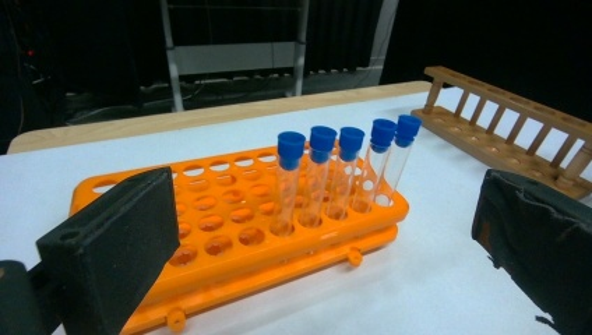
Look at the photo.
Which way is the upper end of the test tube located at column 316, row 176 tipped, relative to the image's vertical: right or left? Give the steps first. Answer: Ends: upper column 323, row 126; lower column 309, row 227
Result: right
